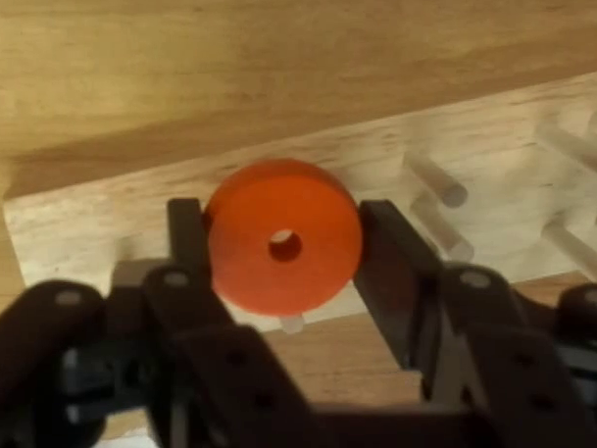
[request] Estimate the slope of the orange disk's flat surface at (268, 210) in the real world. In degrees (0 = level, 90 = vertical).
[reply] 9 deg
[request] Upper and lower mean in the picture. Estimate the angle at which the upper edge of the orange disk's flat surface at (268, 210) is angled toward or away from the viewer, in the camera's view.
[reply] toward the viewer by 13 deg
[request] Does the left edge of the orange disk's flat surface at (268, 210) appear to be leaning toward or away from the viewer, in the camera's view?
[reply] toward the viewer
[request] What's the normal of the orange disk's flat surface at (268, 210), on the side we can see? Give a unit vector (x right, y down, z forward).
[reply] [0.23, 0.23, -0.94]
